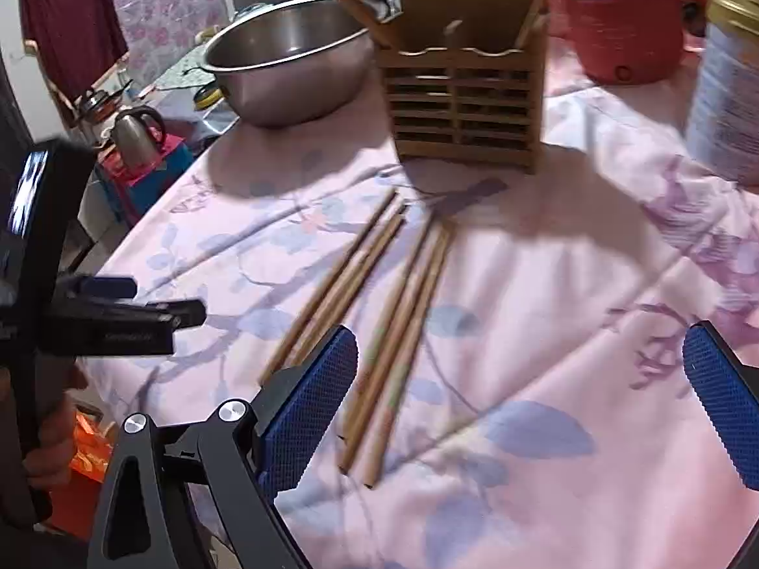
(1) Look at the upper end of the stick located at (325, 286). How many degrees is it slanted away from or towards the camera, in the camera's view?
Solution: 21° away
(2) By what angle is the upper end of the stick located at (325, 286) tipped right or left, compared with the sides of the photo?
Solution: 35° right
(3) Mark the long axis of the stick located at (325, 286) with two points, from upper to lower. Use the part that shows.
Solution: (396, 189) and (261, 385)
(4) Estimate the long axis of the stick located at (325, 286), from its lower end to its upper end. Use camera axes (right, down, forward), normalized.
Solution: [0.50, -0.76, 0.41]
